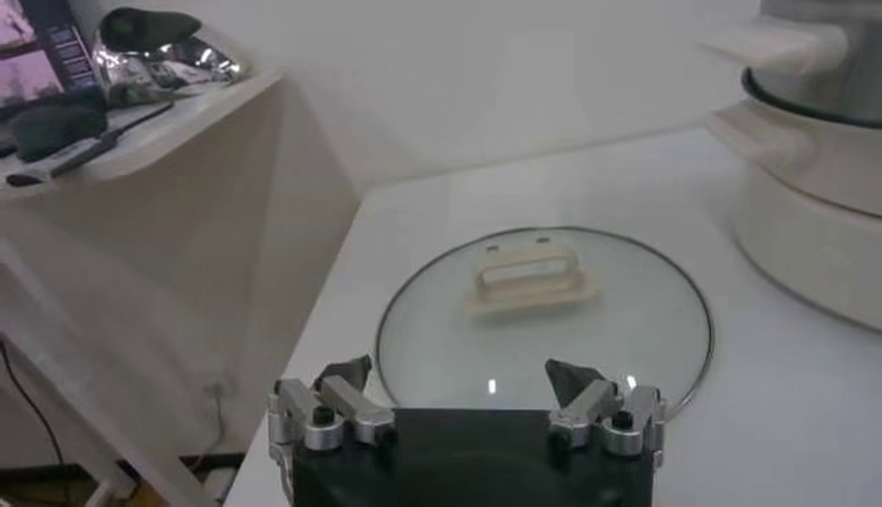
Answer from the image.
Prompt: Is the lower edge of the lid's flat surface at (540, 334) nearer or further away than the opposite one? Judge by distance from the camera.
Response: Nearer.

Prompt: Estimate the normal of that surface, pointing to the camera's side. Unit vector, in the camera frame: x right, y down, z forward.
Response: [-0.23, -0.80, -0.55]

